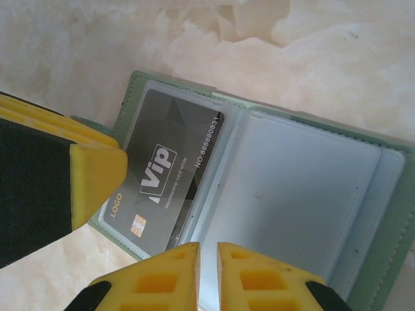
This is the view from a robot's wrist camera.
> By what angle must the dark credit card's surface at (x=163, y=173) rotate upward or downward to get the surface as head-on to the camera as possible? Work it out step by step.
Normal (right, down, forward): x=-0.45, y=-0.09, z=-0.89
Result: Turn it down by 2°
